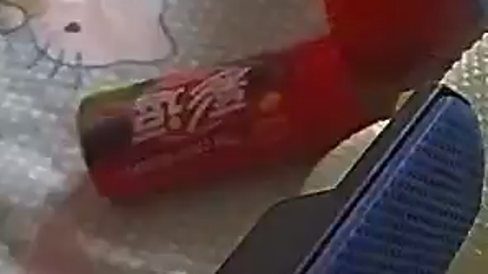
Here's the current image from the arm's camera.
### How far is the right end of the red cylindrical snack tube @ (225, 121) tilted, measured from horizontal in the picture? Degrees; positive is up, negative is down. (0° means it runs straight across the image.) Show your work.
Ends: right (369, 85); left (83, 154)
Result: 14

